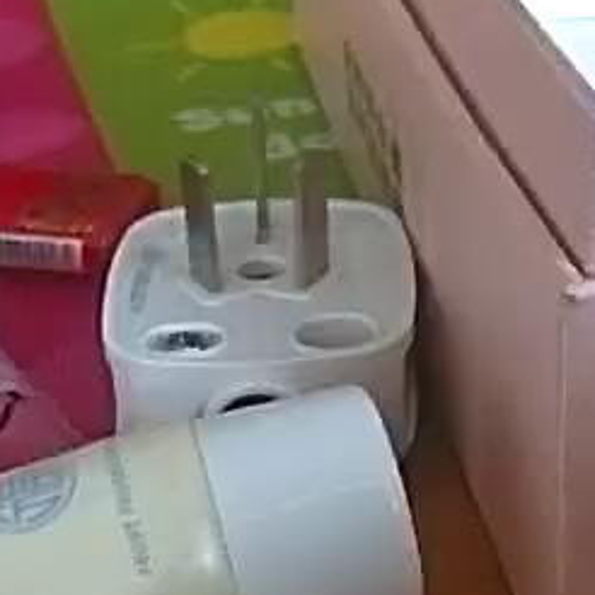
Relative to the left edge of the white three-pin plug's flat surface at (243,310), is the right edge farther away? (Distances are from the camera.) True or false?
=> False.
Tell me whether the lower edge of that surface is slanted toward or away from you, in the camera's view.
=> Toward.
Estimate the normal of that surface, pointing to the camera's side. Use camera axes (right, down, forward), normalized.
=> (-0.13, -0.83, -0.54)
